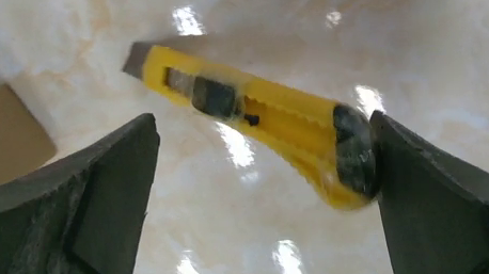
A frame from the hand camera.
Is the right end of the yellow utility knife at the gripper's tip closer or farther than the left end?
Closer.
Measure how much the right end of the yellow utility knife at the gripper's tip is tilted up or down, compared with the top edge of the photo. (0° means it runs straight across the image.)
Down by 25°.
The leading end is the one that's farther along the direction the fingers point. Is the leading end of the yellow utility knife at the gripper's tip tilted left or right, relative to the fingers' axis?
Left.
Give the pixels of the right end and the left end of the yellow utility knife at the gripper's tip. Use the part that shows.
(387, 172) and (130, 49)
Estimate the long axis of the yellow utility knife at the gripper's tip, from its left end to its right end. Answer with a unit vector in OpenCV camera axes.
(0.62, 0.35, -0.70)
